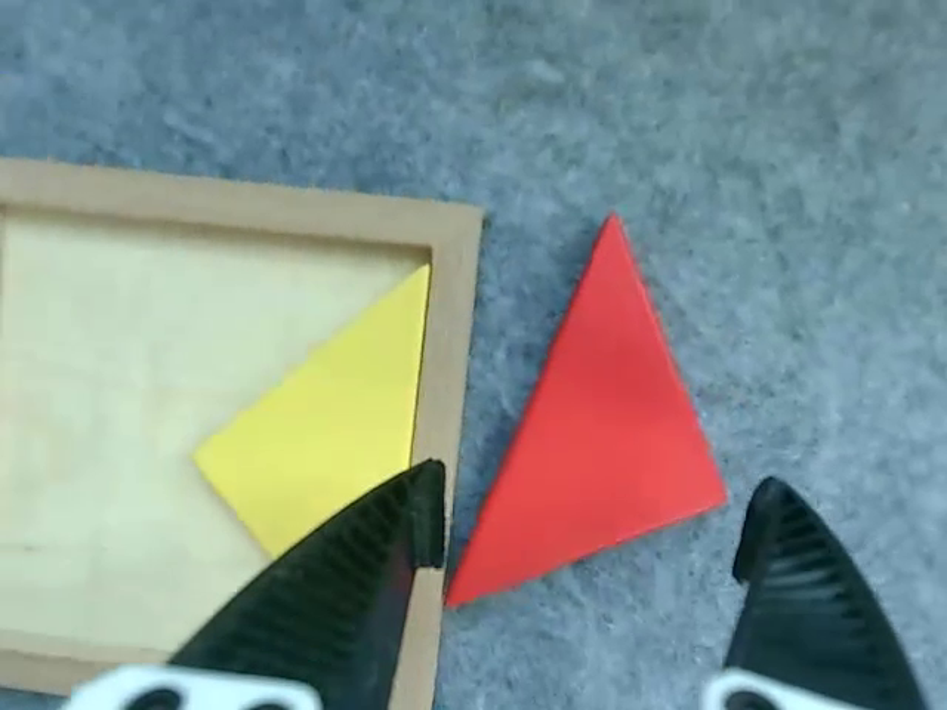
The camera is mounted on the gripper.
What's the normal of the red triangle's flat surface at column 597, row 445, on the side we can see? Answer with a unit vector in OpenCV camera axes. (-0.09, 0.03, -1.00)
